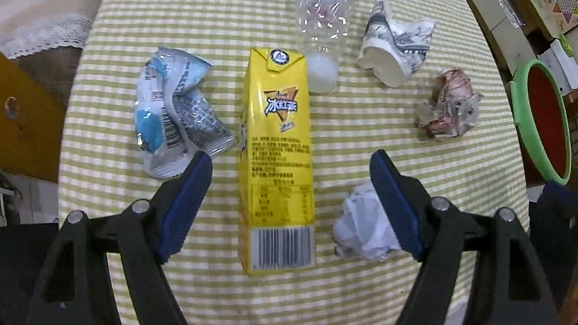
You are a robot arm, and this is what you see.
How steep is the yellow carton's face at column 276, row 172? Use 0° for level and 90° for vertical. 3 degrees.
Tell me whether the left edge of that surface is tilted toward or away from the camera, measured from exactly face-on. Toward.
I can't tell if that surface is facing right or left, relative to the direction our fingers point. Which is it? Right.
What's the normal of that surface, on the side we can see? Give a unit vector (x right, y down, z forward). x=0.23, y=-0.17, z=-0.96
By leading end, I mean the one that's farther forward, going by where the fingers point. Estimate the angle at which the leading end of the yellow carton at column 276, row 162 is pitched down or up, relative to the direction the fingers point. 48 degrees up.
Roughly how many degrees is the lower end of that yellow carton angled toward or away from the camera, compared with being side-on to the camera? 12 degrees toward.
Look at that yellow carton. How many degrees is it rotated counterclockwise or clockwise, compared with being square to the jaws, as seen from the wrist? 1 degree clockwise.
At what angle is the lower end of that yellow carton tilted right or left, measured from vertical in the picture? 2 degrees left.
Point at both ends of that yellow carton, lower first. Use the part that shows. column 274, row 275 and column 281, row 49
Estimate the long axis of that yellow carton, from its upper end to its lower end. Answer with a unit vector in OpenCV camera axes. x=-0.02, y=0.98, z=-0.18
